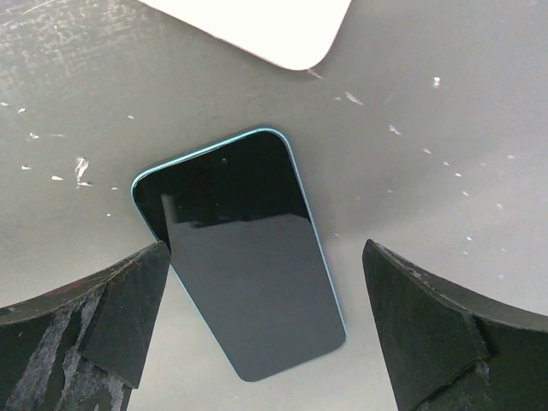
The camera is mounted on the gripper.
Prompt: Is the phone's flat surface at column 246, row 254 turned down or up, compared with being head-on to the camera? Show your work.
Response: Normal (right, down, forward): [0.21, 0.41, -0.89]
Result: Down

